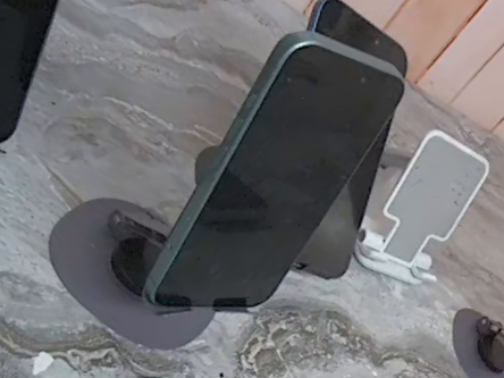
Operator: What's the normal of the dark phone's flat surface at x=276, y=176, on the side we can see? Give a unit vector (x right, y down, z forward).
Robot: [0.43, 0.67, -0.60]
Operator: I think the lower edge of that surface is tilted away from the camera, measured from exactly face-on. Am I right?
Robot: yes
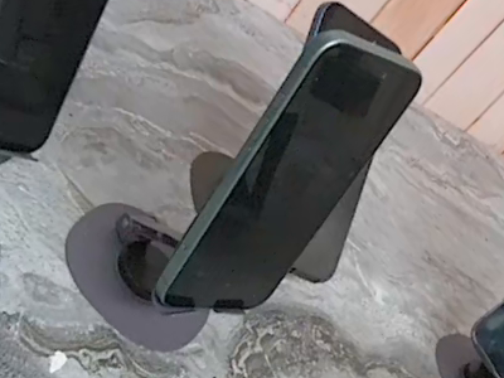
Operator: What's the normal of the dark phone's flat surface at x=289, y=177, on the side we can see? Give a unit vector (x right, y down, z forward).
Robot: [0.45, 0.67, -0.59]
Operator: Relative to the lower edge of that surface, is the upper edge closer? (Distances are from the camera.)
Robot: yes
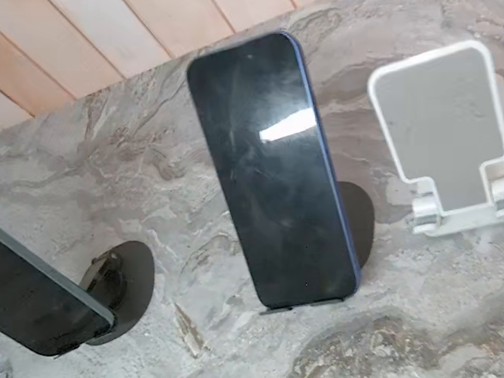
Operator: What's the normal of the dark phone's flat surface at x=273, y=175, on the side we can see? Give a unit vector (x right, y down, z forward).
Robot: [-0.45, 0.23, -0.86]
